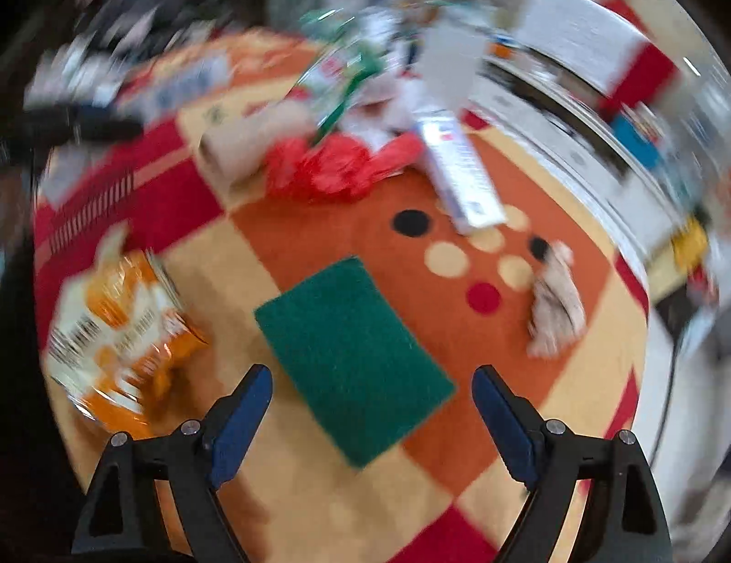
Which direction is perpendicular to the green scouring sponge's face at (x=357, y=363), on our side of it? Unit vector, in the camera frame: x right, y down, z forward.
x=0.10, y=-0.45, z=-0.89

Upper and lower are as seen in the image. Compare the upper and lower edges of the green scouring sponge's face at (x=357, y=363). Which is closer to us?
the lower edge

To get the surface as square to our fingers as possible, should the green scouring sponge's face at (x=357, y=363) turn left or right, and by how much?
turn it 8 deg left

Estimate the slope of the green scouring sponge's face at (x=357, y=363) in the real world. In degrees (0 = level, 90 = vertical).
4 deg

